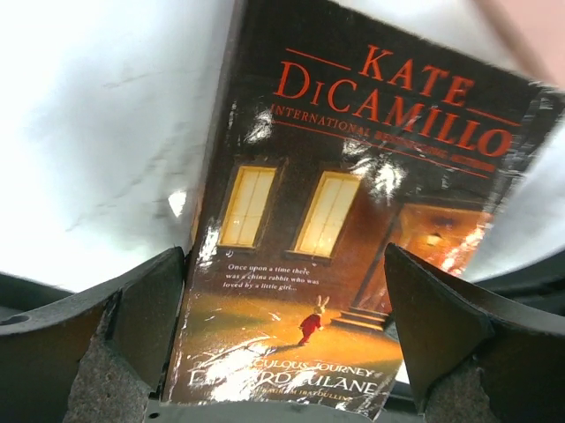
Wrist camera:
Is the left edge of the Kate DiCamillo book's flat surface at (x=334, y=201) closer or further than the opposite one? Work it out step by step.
Normal (right, down, forward): (0.16, 0.44, -0.88)
Result: Closer.
